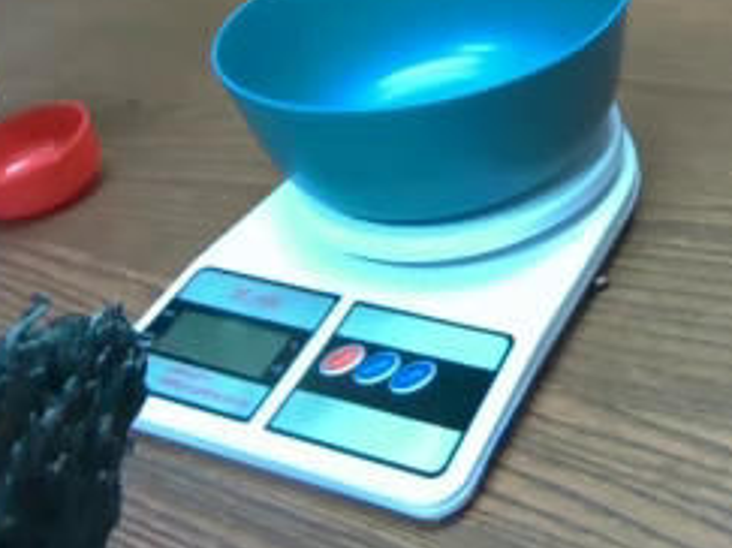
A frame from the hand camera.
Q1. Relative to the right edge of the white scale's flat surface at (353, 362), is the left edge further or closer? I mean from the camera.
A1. Further.

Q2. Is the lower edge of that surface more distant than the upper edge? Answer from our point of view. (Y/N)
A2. N

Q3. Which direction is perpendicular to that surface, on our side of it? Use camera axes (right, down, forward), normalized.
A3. x=-0.28, y=-0.69, z=-0.67

